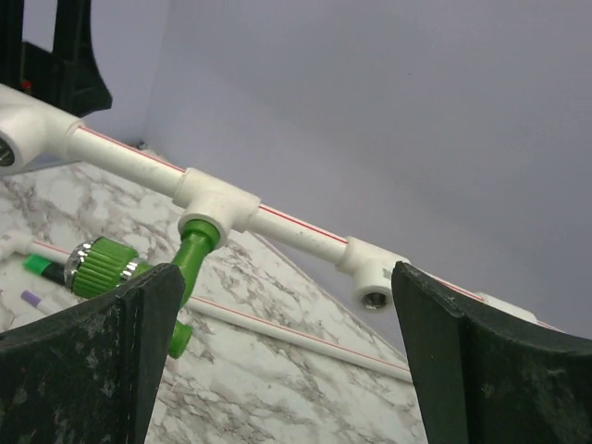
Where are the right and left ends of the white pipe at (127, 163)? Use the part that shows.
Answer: (177, 186) and (70, 137)
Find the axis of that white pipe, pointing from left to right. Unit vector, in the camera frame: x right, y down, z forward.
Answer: [0.89, 0.41, 0.19]
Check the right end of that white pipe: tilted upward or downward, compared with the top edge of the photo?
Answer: down
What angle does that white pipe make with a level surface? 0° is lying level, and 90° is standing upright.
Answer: 1 degree
